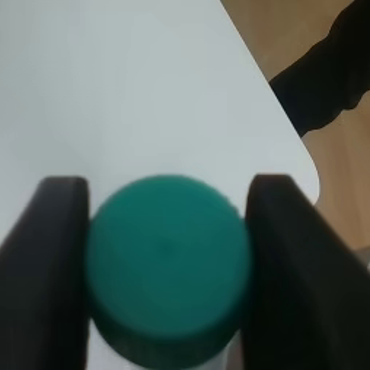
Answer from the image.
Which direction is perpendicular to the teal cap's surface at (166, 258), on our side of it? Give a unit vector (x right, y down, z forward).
x=0.05, y=-0.53, z=-0.85
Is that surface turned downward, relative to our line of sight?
no
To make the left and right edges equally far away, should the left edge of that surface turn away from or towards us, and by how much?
turn it away from us by 2 deg
